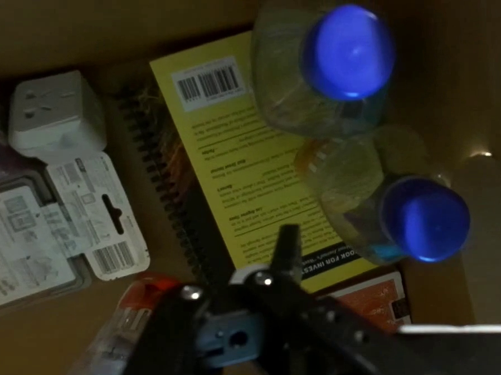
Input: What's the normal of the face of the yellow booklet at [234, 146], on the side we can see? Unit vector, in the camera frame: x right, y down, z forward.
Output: x=-0.01, y=0.19, z=-0.98
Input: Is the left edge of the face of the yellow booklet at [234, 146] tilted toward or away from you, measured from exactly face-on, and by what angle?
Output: 3° away.
